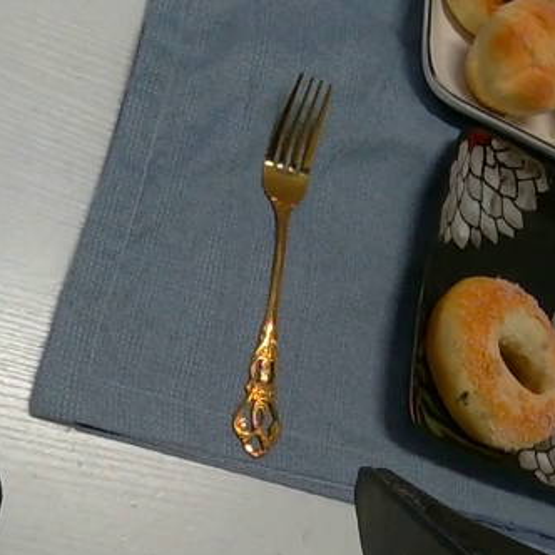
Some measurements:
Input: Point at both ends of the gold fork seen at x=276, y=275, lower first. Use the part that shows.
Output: x=252, y=457 and x=301, y=74
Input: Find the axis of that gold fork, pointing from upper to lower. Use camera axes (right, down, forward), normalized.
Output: x=-0.11, y=0.93, z=-0.35
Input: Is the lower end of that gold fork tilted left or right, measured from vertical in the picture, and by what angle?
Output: 7° left.
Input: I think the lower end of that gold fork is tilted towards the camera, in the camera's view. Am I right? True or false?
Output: True.
